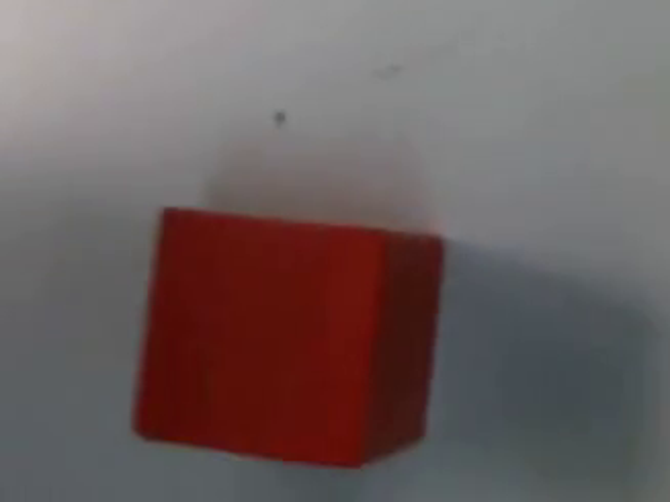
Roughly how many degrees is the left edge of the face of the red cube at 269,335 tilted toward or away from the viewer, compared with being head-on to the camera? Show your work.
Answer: Normal (right, down, forward): x=-0.35, y=-0.03, z=-0.94
Result: away from the viewer by 23°
